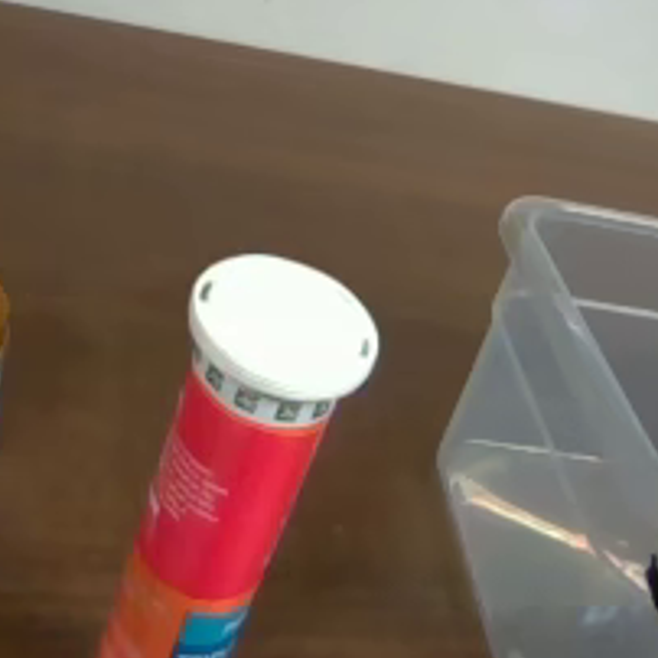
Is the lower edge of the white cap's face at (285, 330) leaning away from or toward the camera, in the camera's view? Toward the camera.
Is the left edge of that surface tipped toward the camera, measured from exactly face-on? Yes.
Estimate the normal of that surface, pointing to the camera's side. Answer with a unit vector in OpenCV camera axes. x=0.22, y=-0.70, z=-0.68
